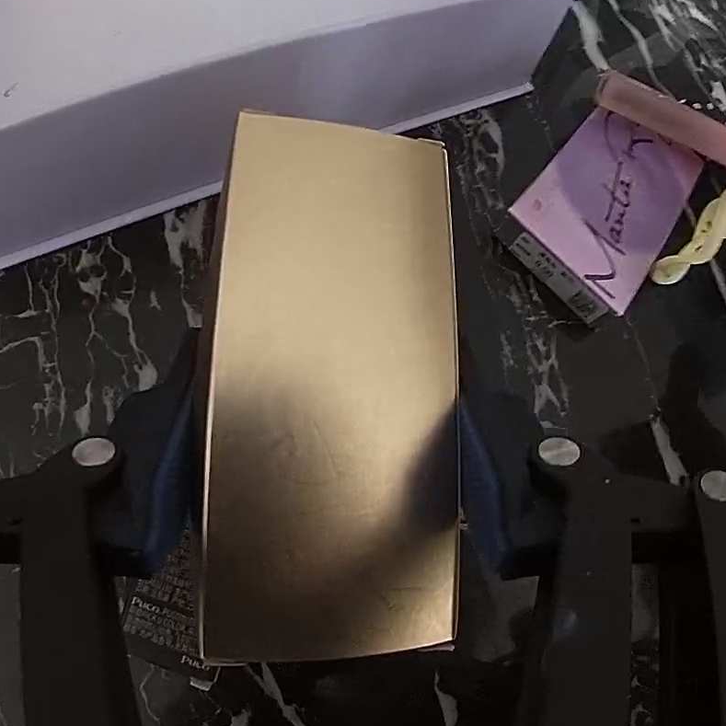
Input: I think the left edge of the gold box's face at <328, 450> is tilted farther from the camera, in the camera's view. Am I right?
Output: No
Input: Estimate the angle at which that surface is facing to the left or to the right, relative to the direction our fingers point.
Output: 16° right
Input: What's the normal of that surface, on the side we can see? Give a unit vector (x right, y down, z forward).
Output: (0.31, -0.07, -0.95)
